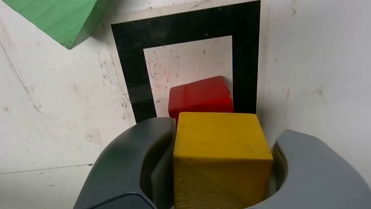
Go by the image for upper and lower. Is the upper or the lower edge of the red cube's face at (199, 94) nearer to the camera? the lower edge
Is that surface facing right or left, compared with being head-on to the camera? left
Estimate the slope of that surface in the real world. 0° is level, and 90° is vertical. 89 degrees
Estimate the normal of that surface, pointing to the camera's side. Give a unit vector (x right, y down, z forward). [-0.21, -0.89, -0.41]
